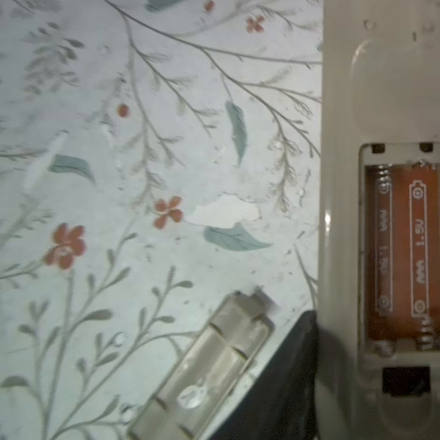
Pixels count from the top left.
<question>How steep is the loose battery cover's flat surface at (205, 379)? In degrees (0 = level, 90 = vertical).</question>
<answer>2 degrees</answer>
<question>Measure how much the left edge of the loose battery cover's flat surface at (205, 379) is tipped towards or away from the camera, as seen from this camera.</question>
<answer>away from the camera by 31 degrees</answer>
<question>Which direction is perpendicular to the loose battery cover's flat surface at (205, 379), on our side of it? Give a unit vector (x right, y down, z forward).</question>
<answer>[-0.50, -0.15, -0.85]</answer>
